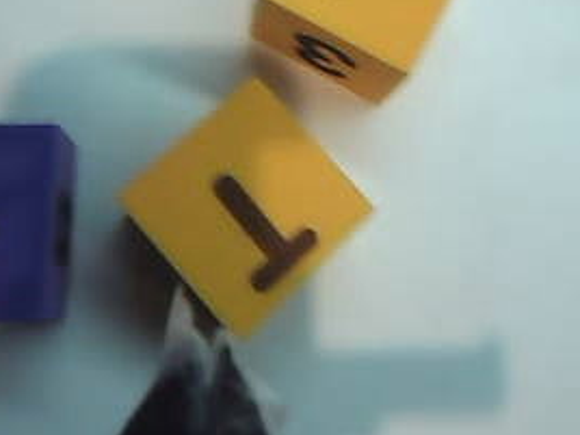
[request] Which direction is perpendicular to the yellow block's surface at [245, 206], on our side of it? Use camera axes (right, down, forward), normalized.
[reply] x=0.09, y=-0.08, z=-0.99
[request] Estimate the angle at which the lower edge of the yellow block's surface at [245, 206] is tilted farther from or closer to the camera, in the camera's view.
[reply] Closer to the camera by 5°
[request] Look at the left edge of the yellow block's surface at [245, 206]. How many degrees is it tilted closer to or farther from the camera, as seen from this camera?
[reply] Closer to the camera by 3°
